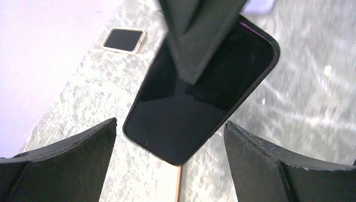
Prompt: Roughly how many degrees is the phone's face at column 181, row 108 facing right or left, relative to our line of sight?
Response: left by 17°

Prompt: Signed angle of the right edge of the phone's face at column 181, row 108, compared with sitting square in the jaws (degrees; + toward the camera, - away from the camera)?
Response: 16

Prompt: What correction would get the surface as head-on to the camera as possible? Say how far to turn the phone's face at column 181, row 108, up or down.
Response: turn it up by 27°

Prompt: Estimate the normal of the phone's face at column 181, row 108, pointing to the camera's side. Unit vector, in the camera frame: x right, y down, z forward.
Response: (-0.27, 0.41, -0.87)

